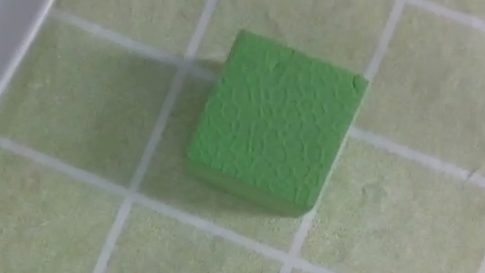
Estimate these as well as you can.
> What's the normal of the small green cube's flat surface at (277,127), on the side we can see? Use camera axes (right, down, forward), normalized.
[0.06, -0.18, -0.98]
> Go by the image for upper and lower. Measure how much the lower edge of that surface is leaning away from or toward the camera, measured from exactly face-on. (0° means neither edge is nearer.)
11° toward the camera
